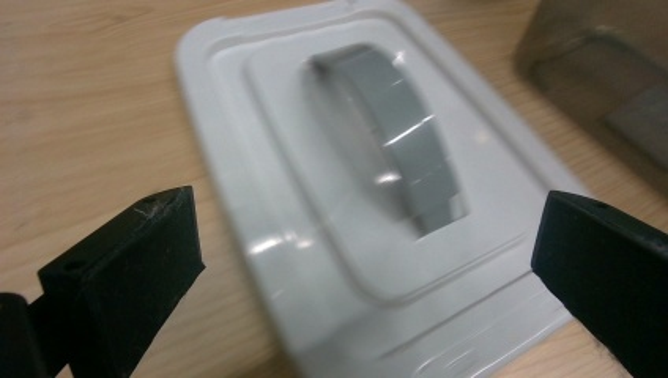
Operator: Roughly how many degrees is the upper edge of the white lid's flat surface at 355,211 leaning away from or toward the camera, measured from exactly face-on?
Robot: 27 degrees away.
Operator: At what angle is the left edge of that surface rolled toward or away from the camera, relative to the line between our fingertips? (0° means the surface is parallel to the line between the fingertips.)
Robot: 6 degrees toward.
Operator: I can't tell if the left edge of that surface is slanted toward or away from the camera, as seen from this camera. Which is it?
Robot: Toward.
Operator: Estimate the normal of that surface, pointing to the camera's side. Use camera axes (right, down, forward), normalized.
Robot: x=0.10, y=-0.51, z=-0.86
